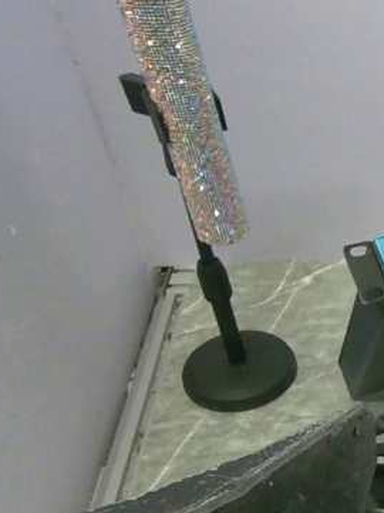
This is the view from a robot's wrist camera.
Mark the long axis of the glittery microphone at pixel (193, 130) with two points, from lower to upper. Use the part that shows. (229, 243) and (151, 0)
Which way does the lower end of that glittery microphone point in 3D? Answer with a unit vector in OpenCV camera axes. (0.24, 0.83, 0.50)
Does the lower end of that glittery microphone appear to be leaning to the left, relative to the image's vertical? No.
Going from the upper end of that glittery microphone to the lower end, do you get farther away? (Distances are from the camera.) Yes.
